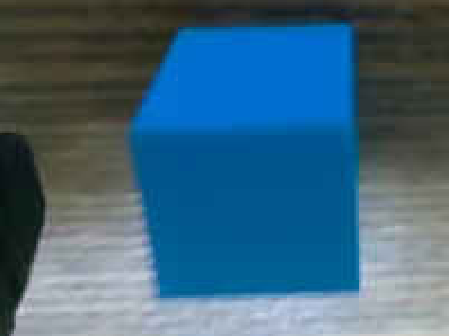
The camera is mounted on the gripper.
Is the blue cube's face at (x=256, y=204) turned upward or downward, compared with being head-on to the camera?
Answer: down
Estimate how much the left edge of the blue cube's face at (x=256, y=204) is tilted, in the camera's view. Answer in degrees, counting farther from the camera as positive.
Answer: 7
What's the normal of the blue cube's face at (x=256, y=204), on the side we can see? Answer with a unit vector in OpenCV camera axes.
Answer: [-0.13, 0.55, -0.82]
